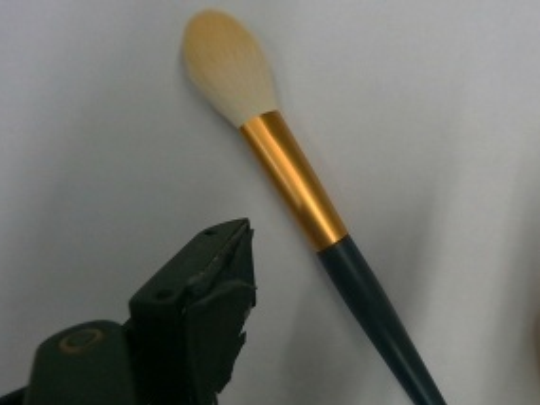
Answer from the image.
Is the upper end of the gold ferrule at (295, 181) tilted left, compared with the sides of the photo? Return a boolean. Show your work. Ends: upper (258, 115); lower (331, 244)
Result: true
